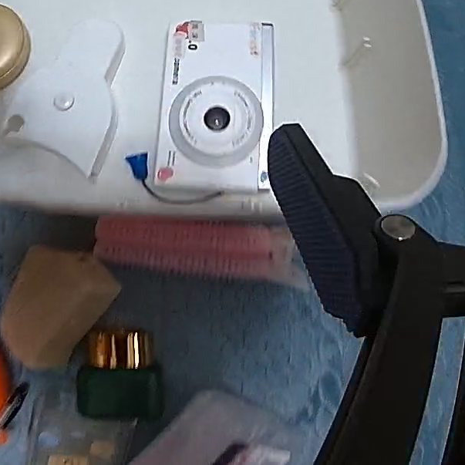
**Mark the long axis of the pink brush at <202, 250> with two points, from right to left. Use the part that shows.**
<311, 258> and <94, 234>

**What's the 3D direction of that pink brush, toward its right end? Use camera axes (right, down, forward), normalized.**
x=0.99, y=0.12, z=0.10

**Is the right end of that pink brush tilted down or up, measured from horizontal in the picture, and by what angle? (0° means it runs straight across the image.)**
Down by 6 degrees

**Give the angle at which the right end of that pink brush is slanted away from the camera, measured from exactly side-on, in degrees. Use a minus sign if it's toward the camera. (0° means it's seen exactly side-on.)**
3

